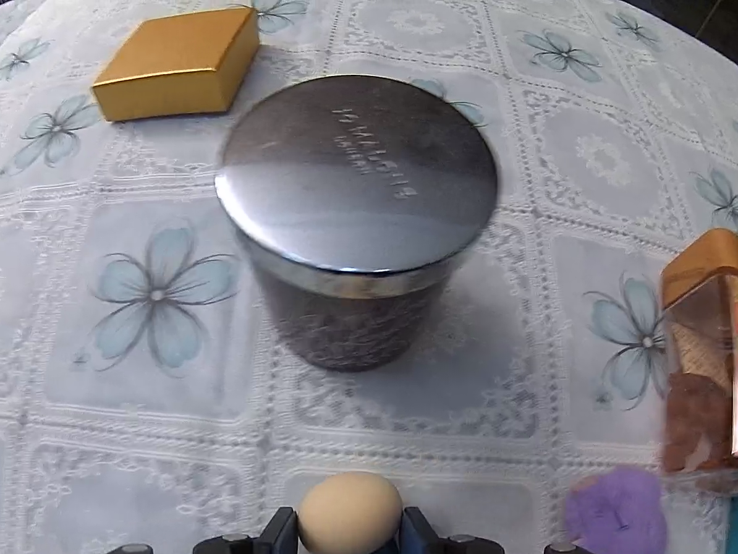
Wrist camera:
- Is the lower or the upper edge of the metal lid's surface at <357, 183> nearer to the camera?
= The lower edge
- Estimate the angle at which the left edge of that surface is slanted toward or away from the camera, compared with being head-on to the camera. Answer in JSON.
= {"direction": "toward", "degrees": 4}
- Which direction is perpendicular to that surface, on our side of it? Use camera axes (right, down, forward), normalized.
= [0.08, -0.47, -0.88]
